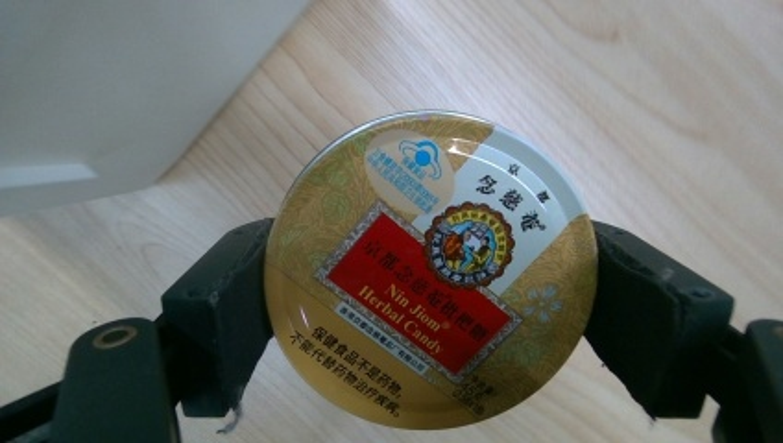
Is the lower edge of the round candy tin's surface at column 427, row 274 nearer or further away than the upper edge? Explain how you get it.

Normal (right, down, forward): x=0.02, y=0.22, z=-0.98
Result: Further away.

